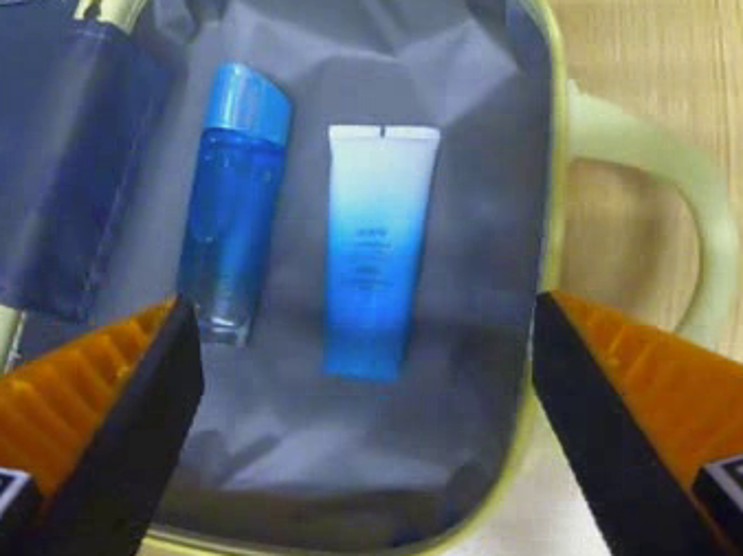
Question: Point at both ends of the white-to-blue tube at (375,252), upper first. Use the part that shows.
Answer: (390,123) and (359,380)

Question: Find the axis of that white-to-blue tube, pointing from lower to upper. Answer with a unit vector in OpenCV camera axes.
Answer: x=0.10, y=-0.98, z=0.17

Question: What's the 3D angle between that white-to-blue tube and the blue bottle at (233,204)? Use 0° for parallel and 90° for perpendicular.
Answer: 4°

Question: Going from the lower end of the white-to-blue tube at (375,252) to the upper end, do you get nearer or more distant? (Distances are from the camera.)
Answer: more distant

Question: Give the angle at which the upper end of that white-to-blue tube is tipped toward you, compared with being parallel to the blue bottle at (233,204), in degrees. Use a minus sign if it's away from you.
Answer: -4

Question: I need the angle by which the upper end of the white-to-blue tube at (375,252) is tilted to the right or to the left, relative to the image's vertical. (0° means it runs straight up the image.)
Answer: 7° to the right

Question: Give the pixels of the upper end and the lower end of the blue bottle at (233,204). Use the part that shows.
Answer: (256,68) and (213,341)

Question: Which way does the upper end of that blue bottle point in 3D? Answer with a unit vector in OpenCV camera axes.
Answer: x=0.08, y=-0.99, z=0.09

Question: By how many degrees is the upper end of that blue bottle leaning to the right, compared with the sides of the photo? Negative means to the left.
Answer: 9

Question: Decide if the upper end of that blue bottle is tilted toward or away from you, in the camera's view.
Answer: away from me

